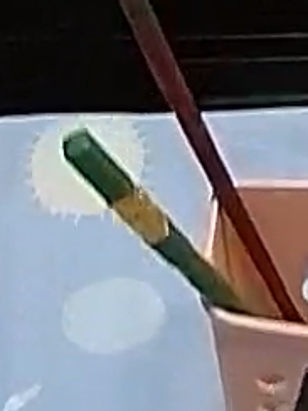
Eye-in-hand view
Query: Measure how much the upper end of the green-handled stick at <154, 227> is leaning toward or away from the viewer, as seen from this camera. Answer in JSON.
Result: {"direction": "toward", "degrees": 48}
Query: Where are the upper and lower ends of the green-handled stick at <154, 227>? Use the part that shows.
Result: <66, 134> and <245, 318>
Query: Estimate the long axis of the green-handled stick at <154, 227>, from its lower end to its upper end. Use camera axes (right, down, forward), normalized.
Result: (-0.48, -0.51, -0.72)
